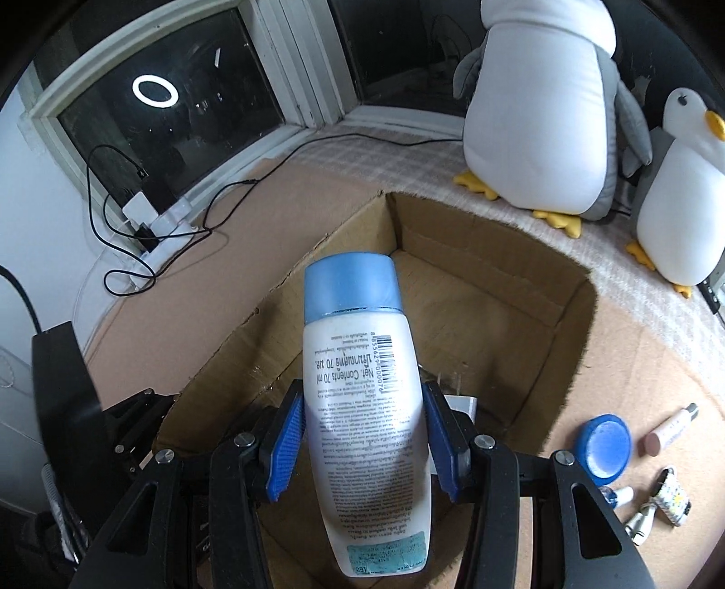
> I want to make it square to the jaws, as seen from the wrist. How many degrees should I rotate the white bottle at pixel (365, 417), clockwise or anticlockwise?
Turn it clockwise by 8°.
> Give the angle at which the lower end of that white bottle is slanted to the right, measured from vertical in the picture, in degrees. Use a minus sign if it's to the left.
7
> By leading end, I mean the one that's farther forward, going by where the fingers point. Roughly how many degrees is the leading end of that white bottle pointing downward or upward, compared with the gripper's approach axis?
Upward by 58°.
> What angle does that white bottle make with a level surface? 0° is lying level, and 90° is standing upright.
15°.
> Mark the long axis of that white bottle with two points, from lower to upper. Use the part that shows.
(386, 577) and (346, 252)
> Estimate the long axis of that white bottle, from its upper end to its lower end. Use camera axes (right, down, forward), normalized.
(0.12, 0.93, -0.36)
